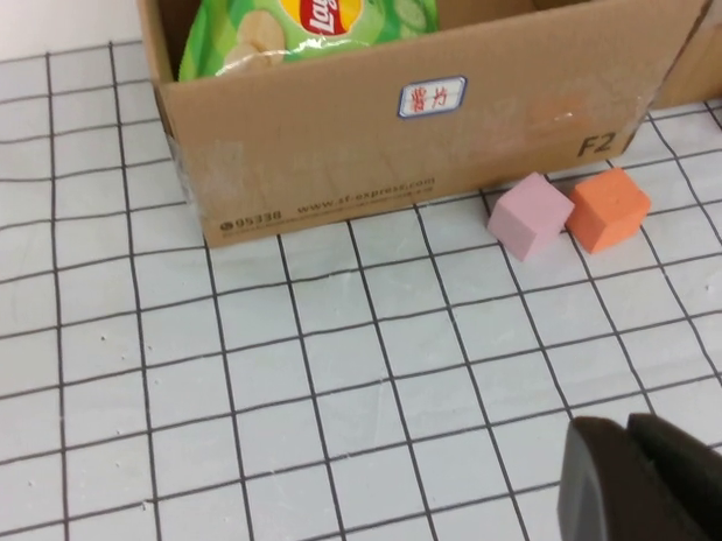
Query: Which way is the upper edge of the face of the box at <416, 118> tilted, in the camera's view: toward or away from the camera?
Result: Toward.
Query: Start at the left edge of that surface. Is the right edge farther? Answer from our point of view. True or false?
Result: True.
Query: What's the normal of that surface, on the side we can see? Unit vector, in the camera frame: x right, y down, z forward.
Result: (0.28, 0.85, -0.44)
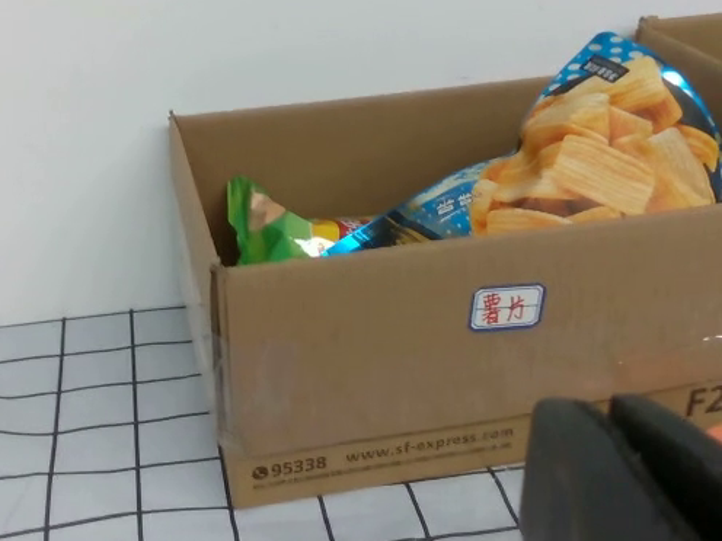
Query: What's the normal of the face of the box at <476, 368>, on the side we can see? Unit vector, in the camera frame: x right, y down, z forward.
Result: (0.30, 0.53, -0.79)
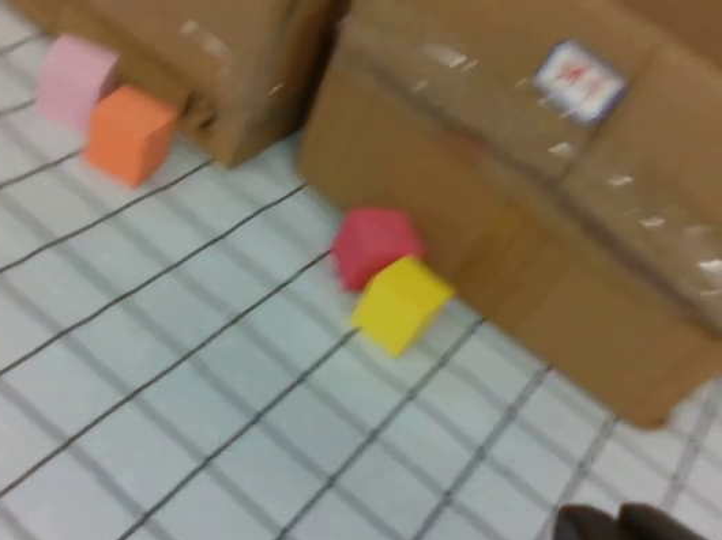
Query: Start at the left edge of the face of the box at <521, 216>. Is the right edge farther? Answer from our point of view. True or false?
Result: False.
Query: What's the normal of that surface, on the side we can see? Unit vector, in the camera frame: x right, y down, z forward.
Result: (-0.52, 0.52, -0.68)
